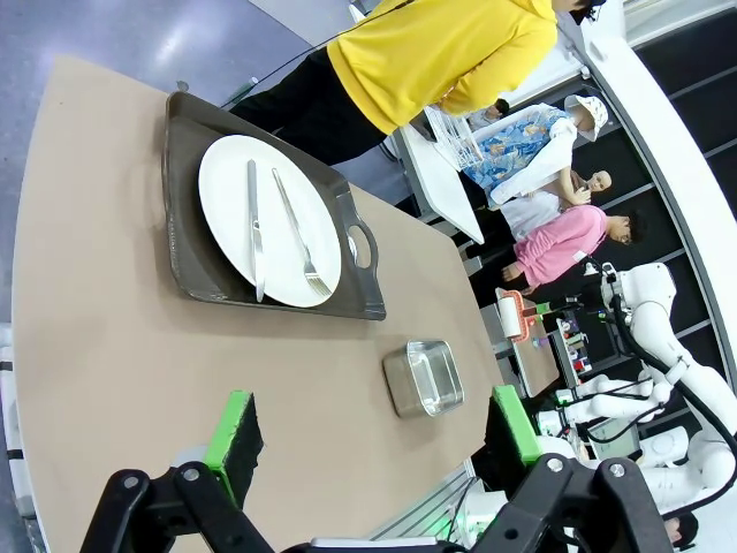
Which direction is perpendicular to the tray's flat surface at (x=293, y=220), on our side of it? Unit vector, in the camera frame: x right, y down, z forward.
x=0.77, y=-0.37, z=-0.53
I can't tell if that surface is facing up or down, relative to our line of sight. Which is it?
up
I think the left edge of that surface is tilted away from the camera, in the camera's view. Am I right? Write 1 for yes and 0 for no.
0
